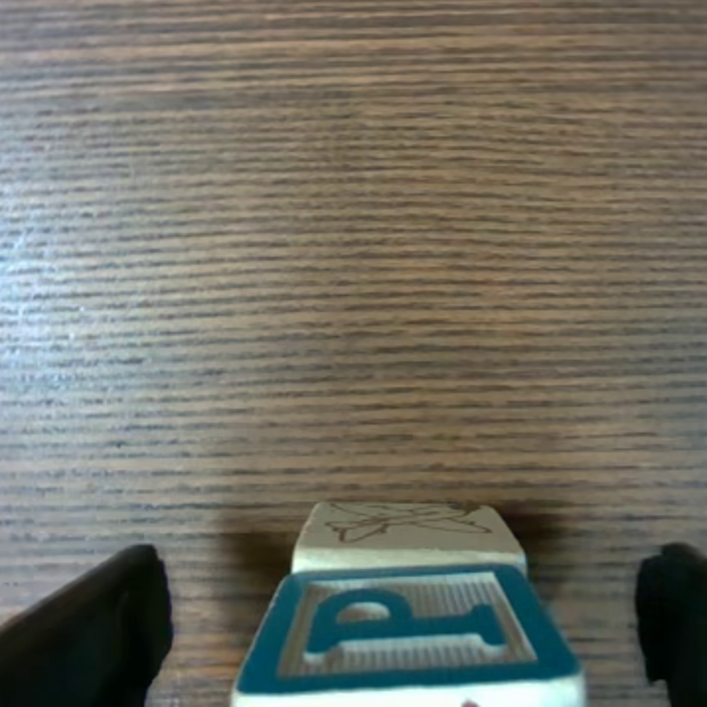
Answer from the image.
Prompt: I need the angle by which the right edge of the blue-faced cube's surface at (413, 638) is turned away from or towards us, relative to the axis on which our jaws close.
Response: 3 deg towards

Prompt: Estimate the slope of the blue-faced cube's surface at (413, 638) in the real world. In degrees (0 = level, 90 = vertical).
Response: 89 deg

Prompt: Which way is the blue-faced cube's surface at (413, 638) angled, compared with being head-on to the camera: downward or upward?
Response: Up

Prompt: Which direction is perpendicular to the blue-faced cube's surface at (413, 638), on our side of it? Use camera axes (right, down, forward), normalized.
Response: (-0.04, -1.00, -0.02)

